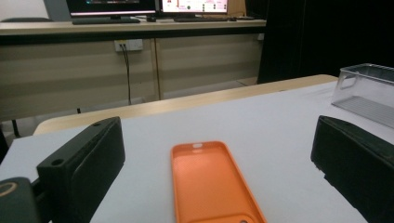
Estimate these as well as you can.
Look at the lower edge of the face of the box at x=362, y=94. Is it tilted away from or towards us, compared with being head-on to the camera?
away from us

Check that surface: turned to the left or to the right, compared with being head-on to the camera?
to the left

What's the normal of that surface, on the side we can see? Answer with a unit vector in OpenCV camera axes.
[-0.89, 0.26, -0.37]

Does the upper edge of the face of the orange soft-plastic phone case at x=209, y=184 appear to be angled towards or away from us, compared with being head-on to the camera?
away from us

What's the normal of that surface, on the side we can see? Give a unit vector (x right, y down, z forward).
[-0.01, -0.89, -0.46]

